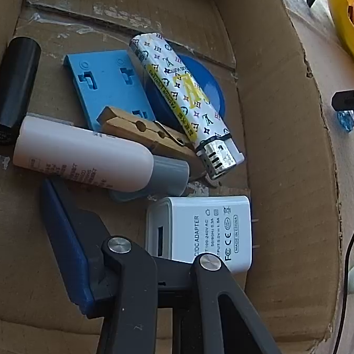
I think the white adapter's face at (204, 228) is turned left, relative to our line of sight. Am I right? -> No.
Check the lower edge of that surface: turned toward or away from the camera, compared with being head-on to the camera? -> Toward.
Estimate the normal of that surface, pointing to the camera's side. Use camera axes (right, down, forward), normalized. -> [0.53, -0.27, -0.81]
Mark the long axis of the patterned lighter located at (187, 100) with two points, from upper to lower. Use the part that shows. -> (138, 33) and (229, 171)
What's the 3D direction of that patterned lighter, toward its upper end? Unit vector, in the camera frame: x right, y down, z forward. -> [-0.49, -0.86, 0.14]
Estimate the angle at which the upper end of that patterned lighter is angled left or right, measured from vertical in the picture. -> 33° left.
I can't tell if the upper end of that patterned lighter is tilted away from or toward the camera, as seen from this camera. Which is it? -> Away.
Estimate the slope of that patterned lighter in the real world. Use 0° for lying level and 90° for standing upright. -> 8°.
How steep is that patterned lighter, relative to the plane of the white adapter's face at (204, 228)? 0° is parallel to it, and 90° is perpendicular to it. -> 8°.
